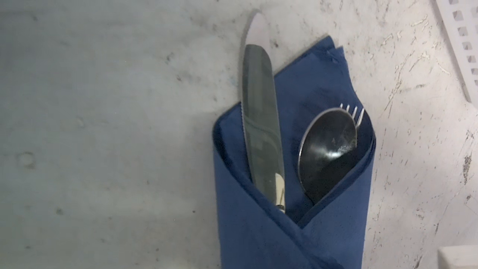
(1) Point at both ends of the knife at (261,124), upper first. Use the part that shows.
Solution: (250,11) and (271,213)
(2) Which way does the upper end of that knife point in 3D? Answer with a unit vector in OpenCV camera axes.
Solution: x=-0.06, y=-0.98, z=0.18
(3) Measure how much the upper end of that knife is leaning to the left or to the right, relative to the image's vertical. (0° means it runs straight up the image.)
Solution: left by 6 degrees
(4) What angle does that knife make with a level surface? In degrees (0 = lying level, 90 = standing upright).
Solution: 8 degrees
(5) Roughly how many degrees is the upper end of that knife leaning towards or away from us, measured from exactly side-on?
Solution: away by 14 degrees
